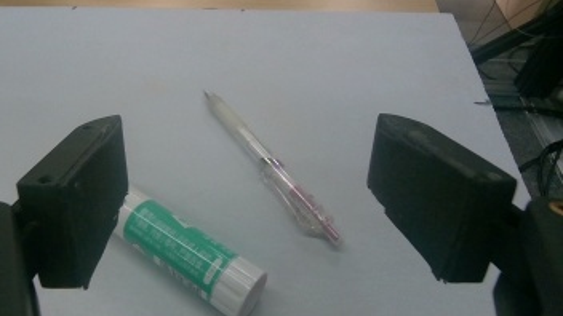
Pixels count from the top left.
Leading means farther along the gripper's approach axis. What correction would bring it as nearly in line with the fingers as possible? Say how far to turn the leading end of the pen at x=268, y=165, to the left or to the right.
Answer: turn it right by 32 degrees
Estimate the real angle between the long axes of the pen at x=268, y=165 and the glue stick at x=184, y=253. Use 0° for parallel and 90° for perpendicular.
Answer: 26 degrees
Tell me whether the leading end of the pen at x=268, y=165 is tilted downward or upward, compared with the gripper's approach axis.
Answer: up
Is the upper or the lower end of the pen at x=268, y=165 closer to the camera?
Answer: lower
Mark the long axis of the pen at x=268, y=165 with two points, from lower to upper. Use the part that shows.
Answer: x=335, y=245 and x=206, y=91
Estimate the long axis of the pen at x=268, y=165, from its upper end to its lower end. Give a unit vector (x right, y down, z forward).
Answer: x=0.57, y=0.65, z=-0.50
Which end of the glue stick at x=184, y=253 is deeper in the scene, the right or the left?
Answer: left
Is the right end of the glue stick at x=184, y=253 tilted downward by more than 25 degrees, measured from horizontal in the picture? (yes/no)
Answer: yes
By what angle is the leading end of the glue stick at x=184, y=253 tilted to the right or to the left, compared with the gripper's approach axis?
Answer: left by 56 degrees
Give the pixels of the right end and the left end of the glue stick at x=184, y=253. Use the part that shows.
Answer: x=256, y=302 and x=116, y=206
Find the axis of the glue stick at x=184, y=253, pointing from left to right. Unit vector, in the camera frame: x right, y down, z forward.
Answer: x=0.87, y=0.39, z=-0.30
